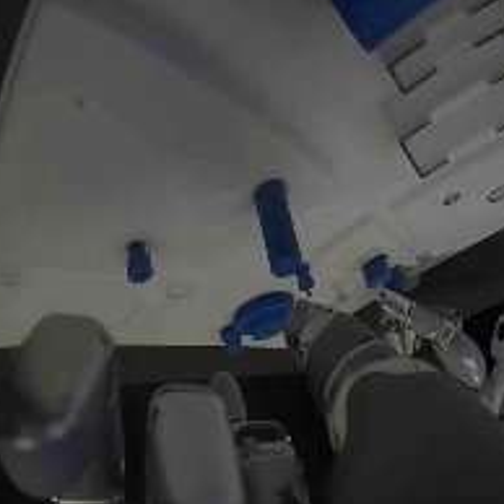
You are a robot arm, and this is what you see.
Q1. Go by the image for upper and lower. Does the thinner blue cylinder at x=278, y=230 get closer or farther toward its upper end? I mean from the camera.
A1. Farther

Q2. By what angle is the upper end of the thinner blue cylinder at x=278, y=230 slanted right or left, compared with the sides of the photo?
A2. Left by 15 degrees

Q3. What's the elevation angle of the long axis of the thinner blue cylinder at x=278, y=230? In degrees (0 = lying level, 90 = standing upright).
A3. 88 degrees

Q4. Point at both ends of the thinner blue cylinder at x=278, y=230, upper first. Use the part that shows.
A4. x=265, y=183 and x=291, y=277

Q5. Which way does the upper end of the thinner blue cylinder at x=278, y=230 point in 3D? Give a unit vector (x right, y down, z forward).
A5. (-0.28, -0.87, 0.41)

